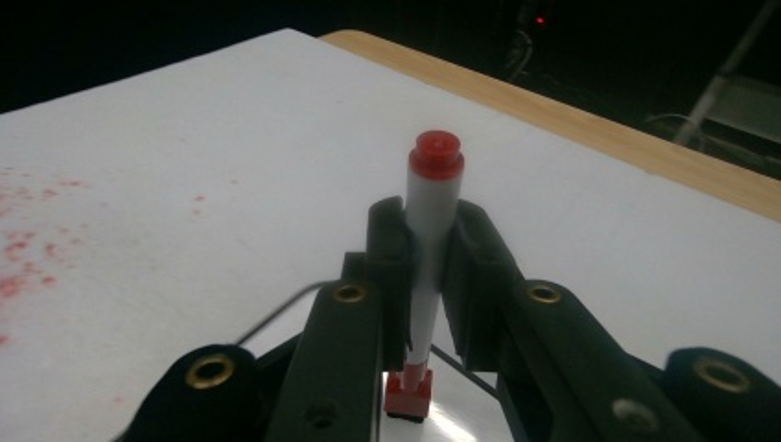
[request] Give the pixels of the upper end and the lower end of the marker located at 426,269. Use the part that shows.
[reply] 437,131 and 413,419
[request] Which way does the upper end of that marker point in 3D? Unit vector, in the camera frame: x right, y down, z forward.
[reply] (0.03, -0.88, -0.47)
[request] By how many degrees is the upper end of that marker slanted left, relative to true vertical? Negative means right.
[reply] 5
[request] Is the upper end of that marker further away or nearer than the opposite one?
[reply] Nearer
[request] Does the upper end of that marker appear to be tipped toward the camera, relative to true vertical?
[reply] No
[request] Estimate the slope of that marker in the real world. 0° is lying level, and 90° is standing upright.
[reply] 74°
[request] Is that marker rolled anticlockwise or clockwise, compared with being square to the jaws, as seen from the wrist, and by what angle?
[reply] Clockwise by 1°
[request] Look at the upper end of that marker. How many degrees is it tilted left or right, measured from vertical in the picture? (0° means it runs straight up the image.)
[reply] Right by 5°
